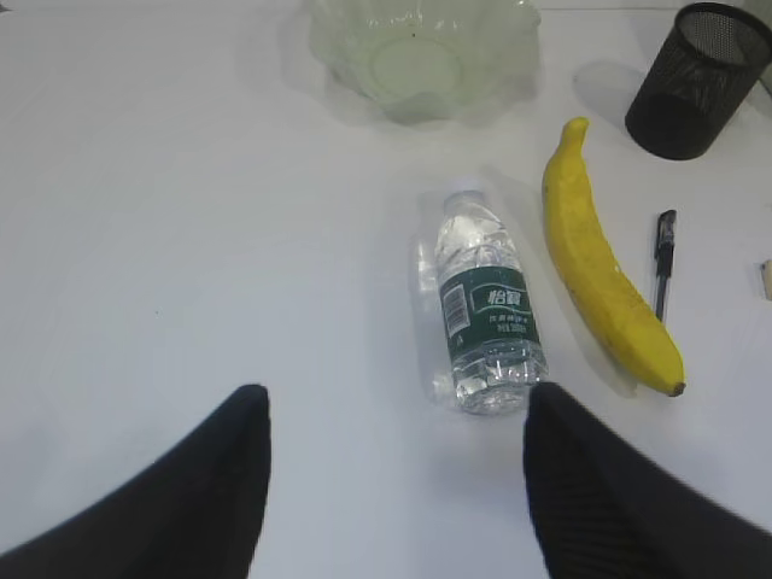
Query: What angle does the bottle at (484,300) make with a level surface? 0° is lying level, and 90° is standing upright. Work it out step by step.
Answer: Ends: upper (460,192); lower (510,412)
Axis, lower to upper (right, down, forward): [-0.10, -0.85, 0.52]
Up: [0.06, -0.51, -0.86]
Result: 2 degrees.
